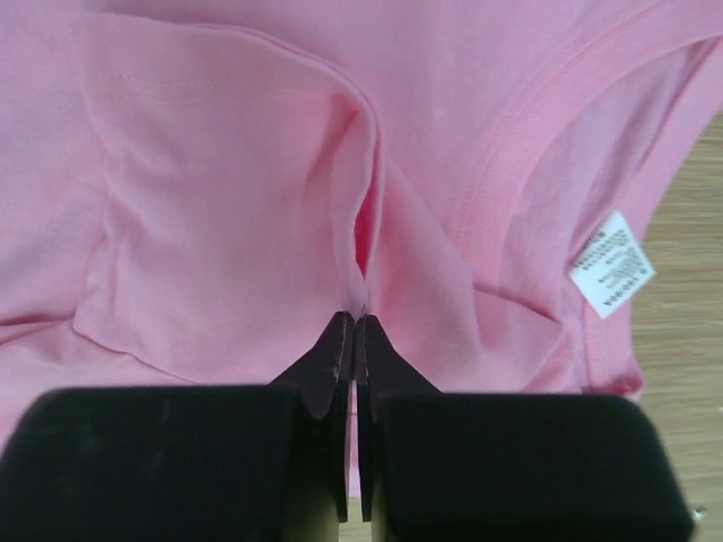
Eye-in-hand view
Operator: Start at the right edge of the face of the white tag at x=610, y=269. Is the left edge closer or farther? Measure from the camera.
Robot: Closer
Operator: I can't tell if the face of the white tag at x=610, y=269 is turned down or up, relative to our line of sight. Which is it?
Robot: Down
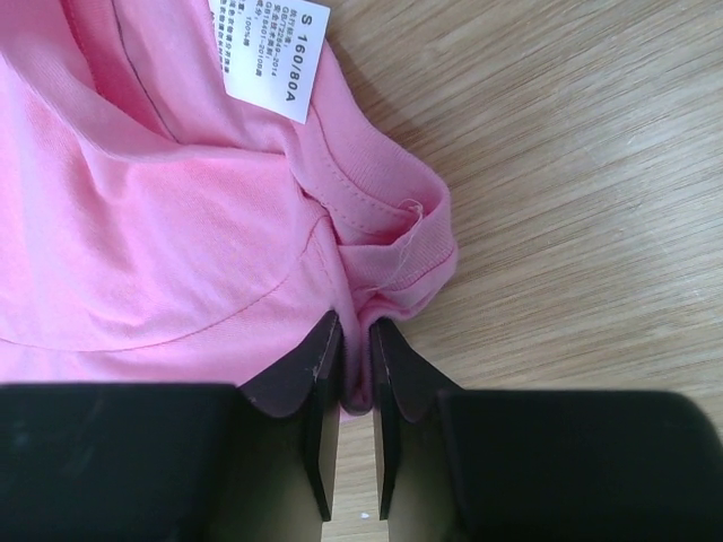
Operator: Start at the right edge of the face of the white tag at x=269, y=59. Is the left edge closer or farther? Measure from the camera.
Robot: Farther
